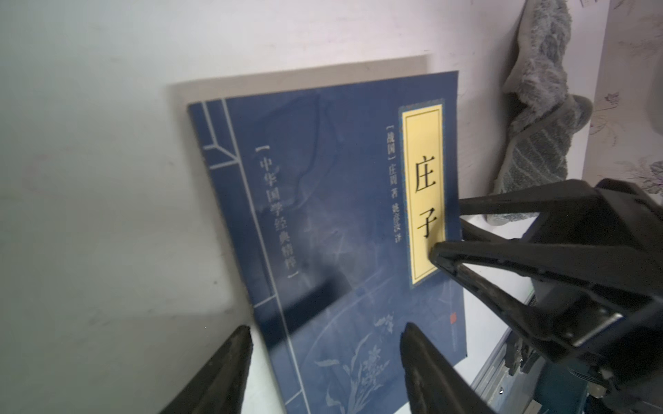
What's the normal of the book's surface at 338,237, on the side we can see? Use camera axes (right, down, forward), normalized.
x=0.51, y=0.22, z=-0.83
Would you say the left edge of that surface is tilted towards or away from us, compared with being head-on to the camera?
towards us
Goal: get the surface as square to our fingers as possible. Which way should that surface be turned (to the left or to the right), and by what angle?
turn it 30° to the left
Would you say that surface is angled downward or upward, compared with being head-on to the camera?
downward
